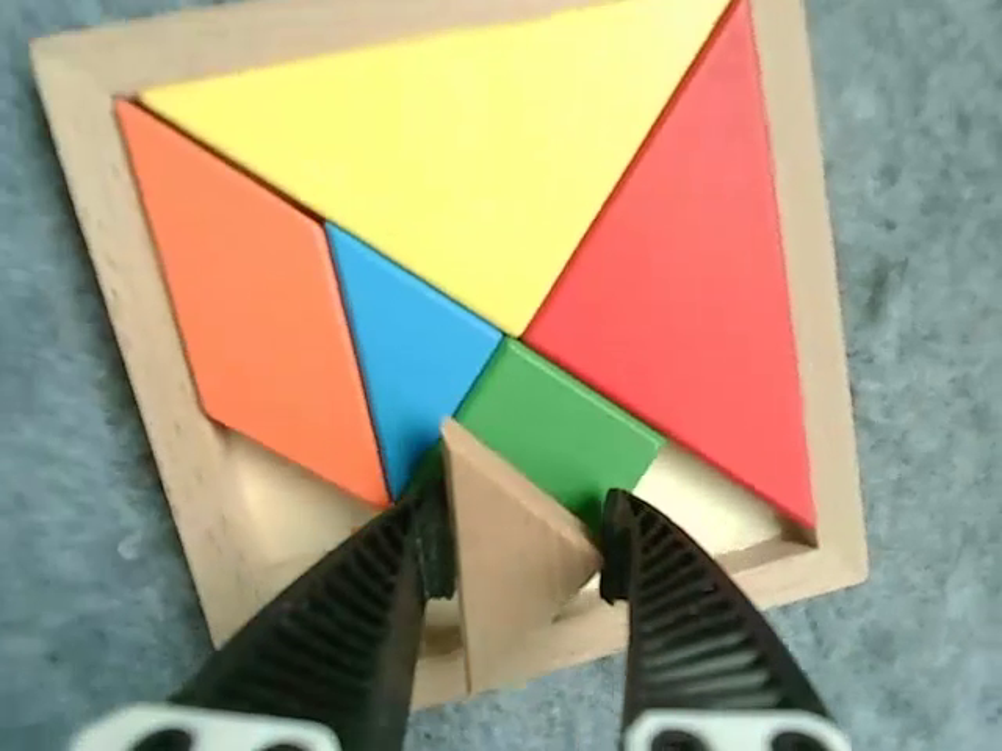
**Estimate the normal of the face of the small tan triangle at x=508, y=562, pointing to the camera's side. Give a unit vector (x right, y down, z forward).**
(0.15, 0.28, -0.95)

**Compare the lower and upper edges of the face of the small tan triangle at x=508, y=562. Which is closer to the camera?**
Upper.

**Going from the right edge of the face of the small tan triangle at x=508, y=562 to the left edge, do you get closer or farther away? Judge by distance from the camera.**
Closer.

